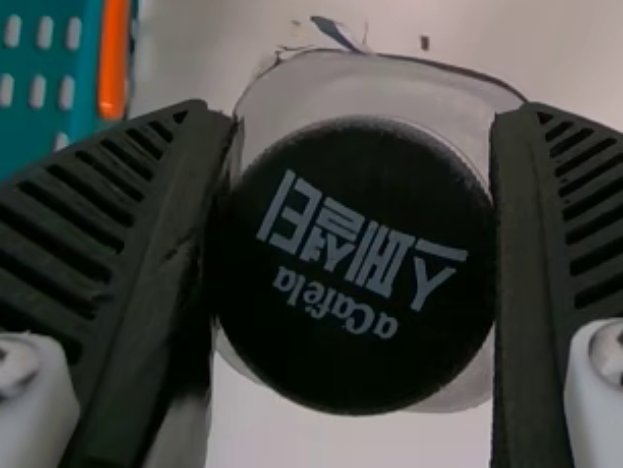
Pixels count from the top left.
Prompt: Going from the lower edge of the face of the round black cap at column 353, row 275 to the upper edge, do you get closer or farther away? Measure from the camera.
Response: closer

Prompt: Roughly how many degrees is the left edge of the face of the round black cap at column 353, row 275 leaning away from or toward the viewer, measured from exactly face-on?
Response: away by 6°

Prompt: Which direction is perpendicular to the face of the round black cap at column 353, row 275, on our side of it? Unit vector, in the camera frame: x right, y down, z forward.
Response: (-0.15, 0.13, -0.98)

